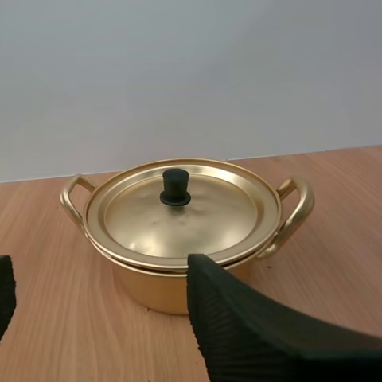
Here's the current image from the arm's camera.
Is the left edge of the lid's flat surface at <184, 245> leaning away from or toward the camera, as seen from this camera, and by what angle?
Away by 5 degrees
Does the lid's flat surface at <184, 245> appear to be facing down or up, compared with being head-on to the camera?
Up
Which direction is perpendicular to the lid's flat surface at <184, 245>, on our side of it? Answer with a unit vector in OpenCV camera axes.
[-0.05, -0.86, -0.51]
